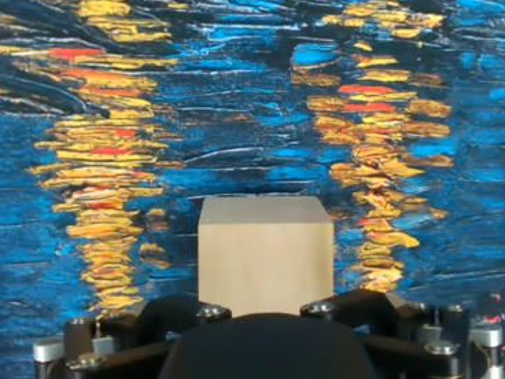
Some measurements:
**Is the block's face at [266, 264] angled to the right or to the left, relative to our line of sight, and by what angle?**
2° right

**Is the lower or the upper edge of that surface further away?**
lower

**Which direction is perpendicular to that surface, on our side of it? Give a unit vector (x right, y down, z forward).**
(0.01, 0.18, -0.98)

